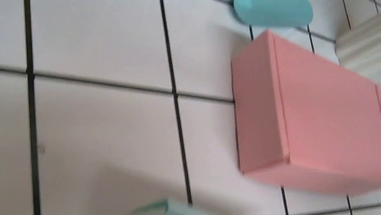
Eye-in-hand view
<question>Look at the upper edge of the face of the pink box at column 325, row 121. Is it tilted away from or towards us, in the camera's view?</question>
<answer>away</answer>
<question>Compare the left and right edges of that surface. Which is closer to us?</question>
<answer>left</answer>
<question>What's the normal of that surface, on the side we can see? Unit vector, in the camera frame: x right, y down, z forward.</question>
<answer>(0.57, -0.40, -0.72)</answer>
